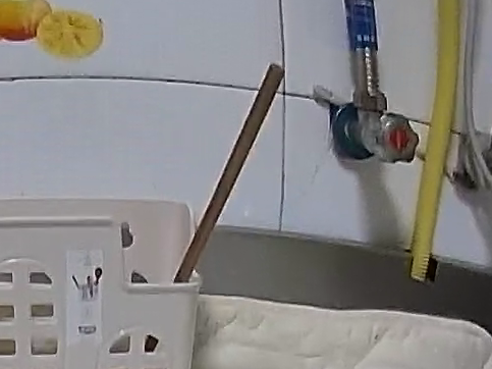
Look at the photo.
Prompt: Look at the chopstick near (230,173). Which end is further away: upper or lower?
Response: Lower.

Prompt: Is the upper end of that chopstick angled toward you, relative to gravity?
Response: Yep.

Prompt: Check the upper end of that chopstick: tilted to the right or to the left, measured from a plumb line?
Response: Right.

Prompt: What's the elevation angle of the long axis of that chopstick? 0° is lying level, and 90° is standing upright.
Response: 62 degrees.

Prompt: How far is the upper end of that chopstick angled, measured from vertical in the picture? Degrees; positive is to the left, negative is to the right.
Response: -25

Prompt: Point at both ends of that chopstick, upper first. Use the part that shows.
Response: (279,63) and (178,283)

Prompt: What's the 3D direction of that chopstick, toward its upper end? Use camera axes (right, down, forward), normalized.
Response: (0.42, -0.81, -0.42)

